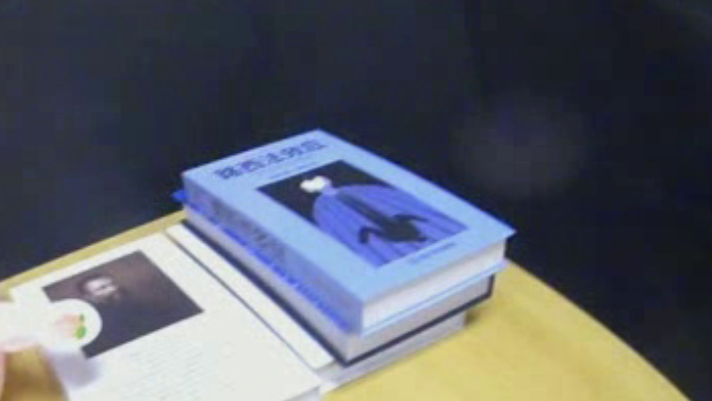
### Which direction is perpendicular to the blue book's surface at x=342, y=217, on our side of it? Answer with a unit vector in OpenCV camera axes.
(-0.02, -0.87, -0.49)

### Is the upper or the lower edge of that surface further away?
the upper edge

